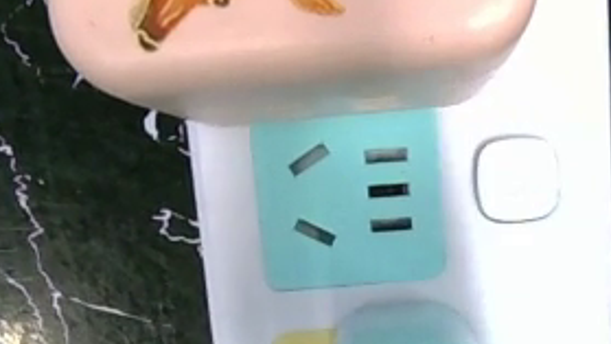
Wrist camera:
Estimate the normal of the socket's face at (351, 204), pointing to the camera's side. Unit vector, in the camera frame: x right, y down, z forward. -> (-0.08, -0.01, -1.00)
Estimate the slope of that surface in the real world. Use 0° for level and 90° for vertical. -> 7°
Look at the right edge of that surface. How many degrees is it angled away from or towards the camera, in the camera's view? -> 1° towards
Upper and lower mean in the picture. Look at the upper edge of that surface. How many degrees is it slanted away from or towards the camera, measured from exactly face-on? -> 2° towards
